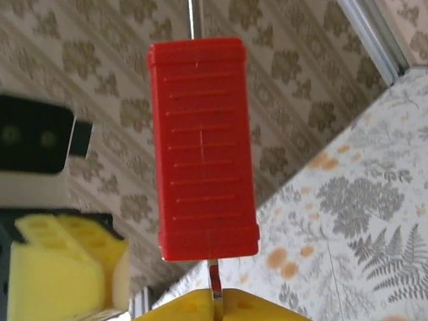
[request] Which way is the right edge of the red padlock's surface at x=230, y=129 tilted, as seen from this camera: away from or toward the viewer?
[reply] Away.
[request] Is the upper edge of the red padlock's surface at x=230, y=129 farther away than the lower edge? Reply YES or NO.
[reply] YES
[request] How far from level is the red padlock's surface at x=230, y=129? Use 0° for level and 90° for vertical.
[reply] 70°.
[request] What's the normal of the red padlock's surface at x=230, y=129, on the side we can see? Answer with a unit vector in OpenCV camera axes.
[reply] x=0.10, y=-0.10, z=-0.99
